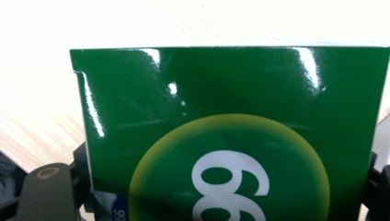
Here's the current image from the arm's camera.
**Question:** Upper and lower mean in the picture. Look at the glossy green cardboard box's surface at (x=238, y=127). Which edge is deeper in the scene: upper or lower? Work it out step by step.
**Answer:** Normal (right, down, forward): [-0.03, 0.20, -0.98]
Result: the lower edge

